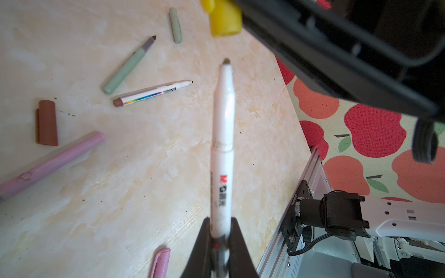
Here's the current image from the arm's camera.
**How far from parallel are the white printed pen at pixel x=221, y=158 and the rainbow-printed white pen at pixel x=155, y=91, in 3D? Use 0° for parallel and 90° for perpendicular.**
76°.

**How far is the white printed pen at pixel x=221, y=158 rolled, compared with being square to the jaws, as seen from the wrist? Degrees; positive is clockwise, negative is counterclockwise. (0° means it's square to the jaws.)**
1

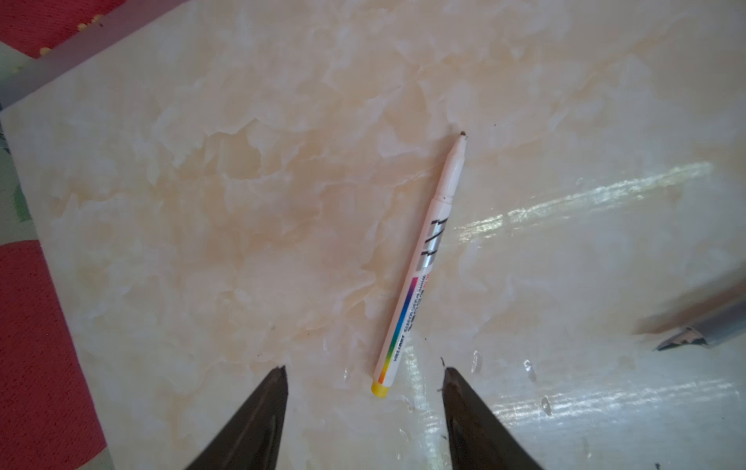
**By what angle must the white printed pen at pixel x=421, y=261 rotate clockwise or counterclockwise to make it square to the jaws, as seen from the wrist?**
Turn it 19° CCW.

